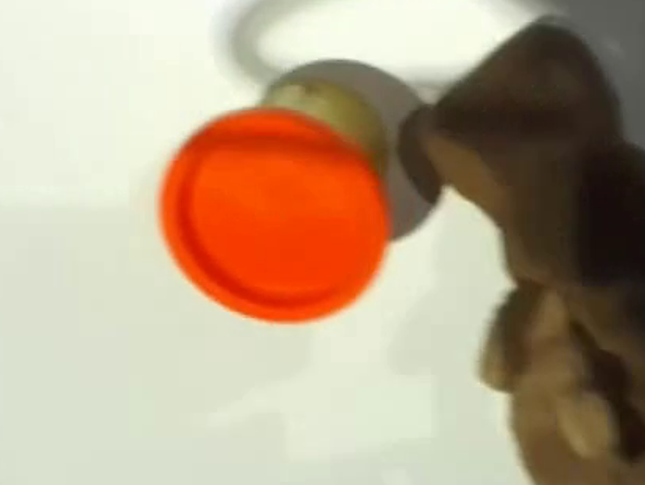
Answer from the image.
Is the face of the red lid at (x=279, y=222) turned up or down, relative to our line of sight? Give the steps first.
Normal (right, down, forward): x=-0.21, y=0.43, z=-0.88
Result: down
